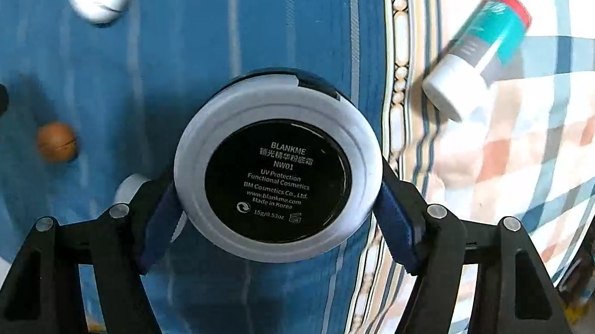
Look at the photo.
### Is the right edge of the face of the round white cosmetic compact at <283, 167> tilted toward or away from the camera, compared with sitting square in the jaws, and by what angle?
Toward by 3°.

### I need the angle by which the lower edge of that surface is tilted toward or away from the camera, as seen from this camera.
Away by 22°.

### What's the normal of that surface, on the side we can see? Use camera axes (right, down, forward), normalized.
(0.01, 0.38, -0.93)

